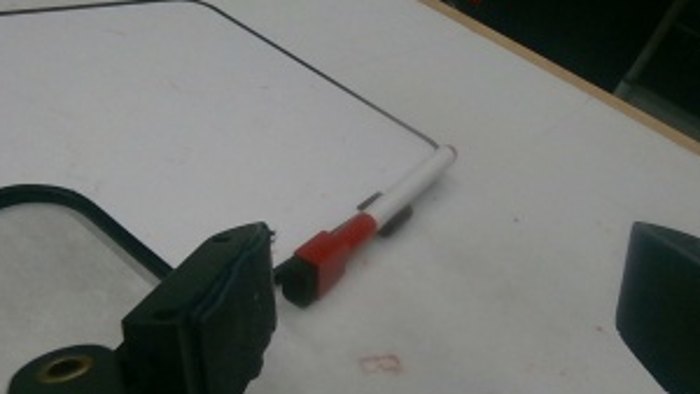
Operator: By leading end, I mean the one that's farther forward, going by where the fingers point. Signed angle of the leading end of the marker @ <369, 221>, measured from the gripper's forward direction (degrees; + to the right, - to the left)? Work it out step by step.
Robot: Ends: right <454, 150>; left <282, 293>
Axis, left to right (right, down, forward): x=0.56, y=-0.41, z=0.72
Fingers: x=0.10, y=-0.23, z=0.97
Result: 29
